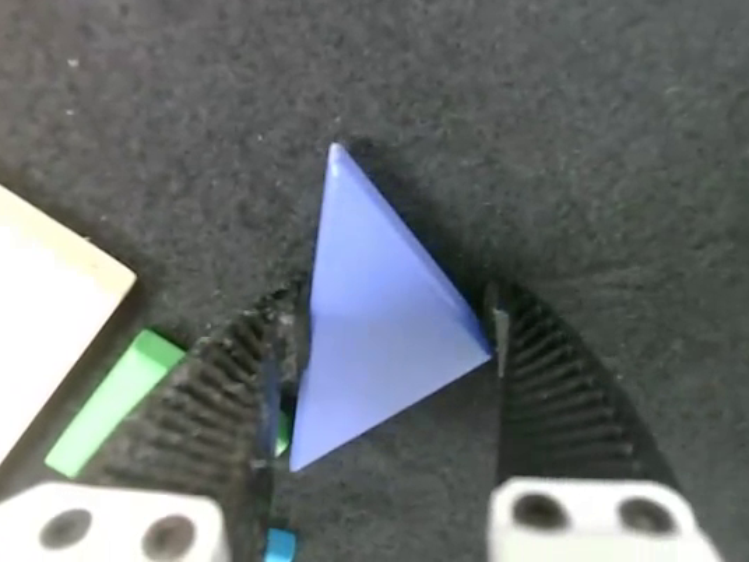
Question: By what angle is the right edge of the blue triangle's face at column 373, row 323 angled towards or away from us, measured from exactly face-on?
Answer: 5° towards us

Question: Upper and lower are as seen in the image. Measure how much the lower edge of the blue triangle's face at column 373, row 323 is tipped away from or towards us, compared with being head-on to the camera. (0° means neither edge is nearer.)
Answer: 31° away from us

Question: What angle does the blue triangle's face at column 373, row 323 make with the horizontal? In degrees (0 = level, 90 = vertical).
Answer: 5°

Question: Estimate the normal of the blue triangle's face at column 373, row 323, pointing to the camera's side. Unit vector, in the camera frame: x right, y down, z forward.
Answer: x=-0.07, y=0.46, z=-0.89

